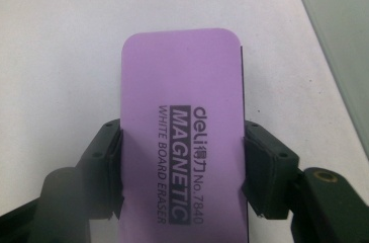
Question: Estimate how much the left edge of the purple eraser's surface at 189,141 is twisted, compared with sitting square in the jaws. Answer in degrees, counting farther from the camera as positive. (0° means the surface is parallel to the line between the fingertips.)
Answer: 7

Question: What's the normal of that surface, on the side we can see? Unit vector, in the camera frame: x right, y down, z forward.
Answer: x=-0.01, y=-0.12, z=-0.99

